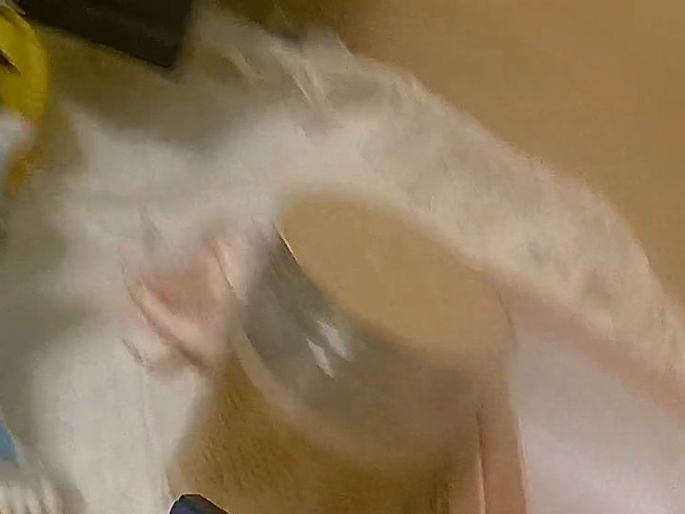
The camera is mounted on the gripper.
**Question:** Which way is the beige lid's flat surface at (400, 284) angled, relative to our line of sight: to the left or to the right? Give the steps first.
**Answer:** Normal (right, down, forward): [0.39, -0.81, -0.44]
Result: right

